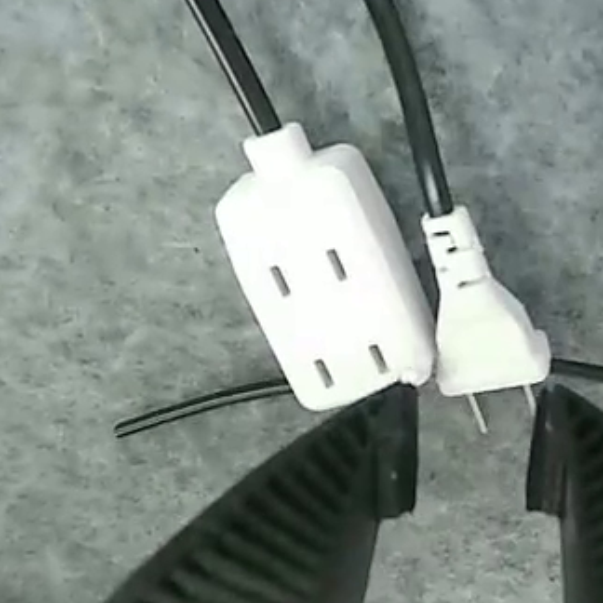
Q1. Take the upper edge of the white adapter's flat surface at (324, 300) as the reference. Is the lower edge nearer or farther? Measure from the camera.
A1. farther

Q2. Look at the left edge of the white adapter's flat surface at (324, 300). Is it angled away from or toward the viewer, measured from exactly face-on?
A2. away

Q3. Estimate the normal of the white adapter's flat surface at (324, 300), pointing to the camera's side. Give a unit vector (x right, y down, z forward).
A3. x=-0.25, y=0.39, z=-0.89

